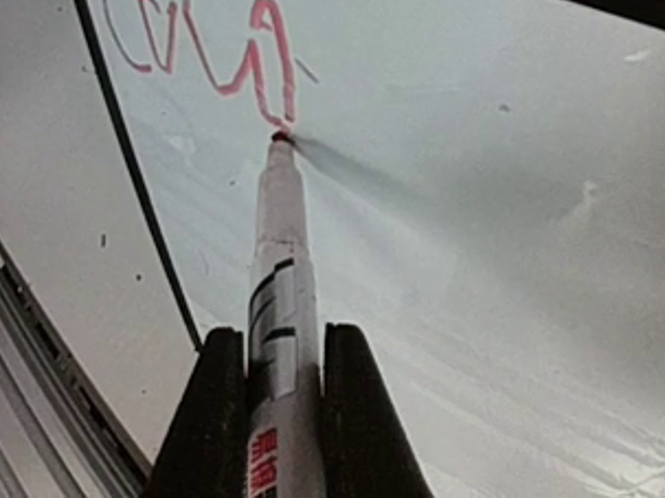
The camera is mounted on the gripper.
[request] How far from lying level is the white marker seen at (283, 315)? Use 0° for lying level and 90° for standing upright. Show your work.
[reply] Ends: upper (282, 134); lower (284, 497)
Axis, lower to upper (right, down, forward): x=-0.06, y=-0.61, z=0.79
Up: x=-0.44, y=-0.24, z=-0.87
Result: 31°
